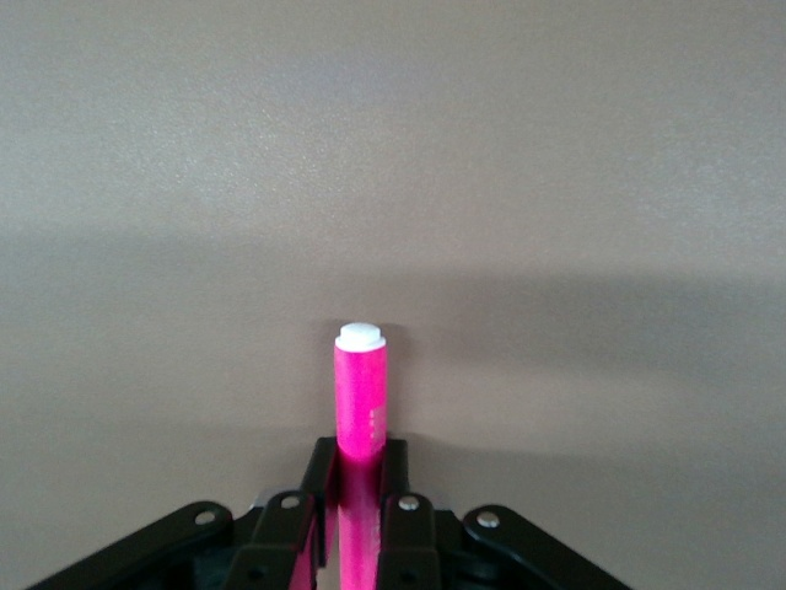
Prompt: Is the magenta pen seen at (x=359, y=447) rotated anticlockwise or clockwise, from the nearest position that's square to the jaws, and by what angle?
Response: 2° clockwise

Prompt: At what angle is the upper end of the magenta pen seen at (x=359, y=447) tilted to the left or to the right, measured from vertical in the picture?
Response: 0°

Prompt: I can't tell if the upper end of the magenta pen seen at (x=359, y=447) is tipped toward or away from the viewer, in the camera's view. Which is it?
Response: toward

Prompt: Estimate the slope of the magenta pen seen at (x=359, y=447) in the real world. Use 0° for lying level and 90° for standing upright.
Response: 1°

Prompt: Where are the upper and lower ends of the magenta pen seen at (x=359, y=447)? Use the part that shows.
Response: (x=360, y=323) and (x=359, y=589)

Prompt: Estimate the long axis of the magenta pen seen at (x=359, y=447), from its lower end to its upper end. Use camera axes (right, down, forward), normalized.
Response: (0.01, -0.99, -0.16)

